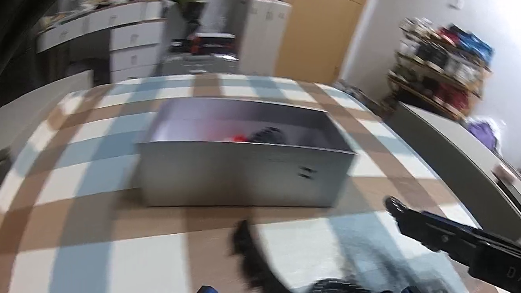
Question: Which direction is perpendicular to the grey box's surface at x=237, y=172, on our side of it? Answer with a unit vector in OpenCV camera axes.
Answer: [0.11, 0.51, -0.86]

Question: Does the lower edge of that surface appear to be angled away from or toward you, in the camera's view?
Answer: Away.

